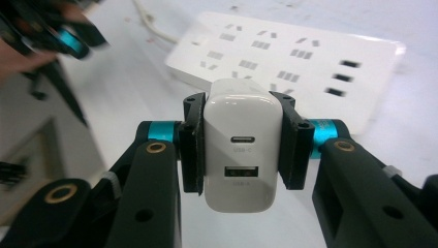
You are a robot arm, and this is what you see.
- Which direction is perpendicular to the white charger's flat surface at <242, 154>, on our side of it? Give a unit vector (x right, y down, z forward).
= (-0.04, 0.28, -0.96)
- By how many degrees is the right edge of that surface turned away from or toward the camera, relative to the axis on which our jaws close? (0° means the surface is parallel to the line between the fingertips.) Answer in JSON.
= {"direction": "toward", "degrees": 3}
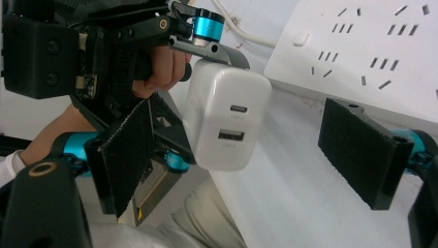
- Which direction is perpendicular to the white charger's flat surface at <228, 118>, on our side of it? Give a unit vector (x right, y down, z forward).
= (0.14, 0.32, -0.94)
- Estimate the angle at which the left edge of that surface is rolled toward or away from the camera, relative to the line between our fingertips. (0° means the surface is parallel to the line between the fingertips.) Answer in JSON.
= {"direction": "toward", "degrees": 8}
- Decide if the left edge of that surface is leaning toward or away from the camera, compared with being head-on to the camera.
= Toward
